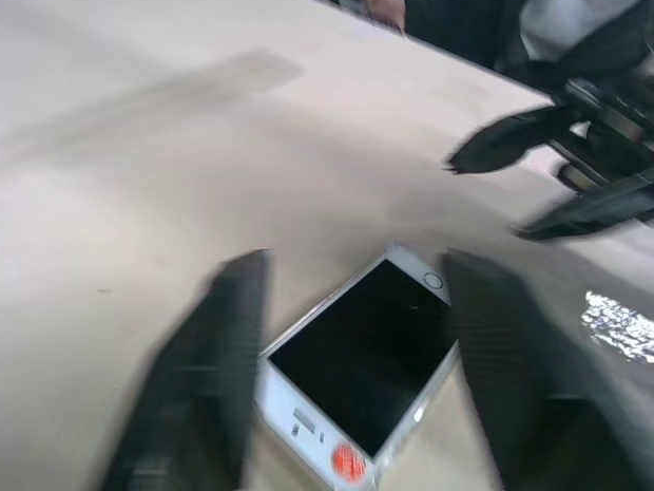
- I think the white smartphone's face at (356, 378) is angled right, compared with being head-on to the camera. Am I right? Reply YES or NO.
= YES
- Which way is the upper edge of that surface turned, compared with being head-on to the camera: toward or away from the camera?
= Away from the camera.
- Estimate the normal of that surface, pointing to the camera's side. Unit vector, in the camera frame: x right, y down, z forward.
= (0.24, -0.72, -0.65)
